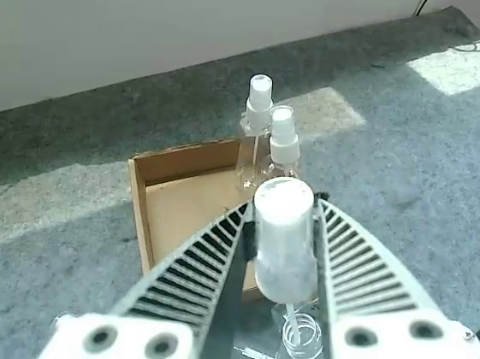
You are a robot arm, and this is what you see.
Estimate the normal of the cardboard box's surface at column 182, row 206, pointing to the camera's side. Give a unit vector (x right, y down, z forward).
(0.07, -0.59, -0.80)
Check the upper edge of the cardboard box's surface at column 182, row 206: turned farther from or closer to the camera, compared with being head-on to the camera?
Farther.
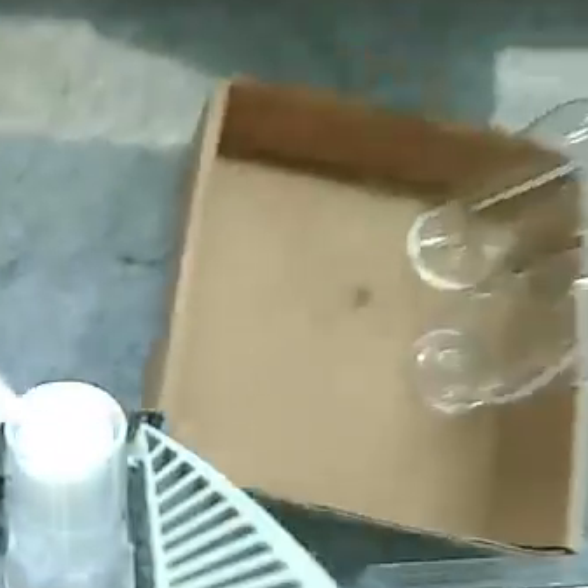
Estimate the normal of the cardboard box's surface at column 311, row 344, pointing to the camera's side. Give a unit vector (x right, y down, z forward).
(0.35, -0.27, -0.90)
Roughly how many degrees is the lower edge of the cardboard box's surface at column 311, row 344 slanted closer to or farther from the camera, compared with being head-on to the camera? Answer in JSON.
{"direction": "closer", "degrees": 13}
